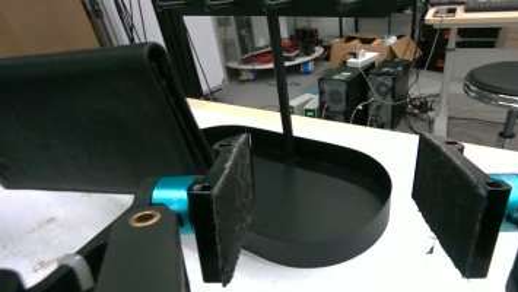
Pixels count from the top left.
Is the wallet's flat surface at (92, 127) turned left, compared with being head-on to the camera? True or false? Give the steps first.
Normal (right, down, forward): [-0.36, 0.52, -0.78]
Result: True
